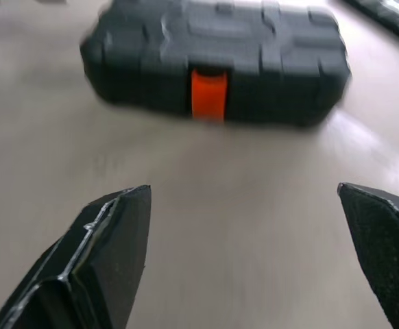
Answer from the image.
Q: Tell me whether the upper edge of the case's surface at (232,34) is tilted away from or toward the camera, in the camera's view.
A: Away.
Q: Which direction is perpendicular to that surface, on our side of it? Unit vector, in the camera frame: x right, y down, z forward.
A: [0.02, -0.56, -0.83]
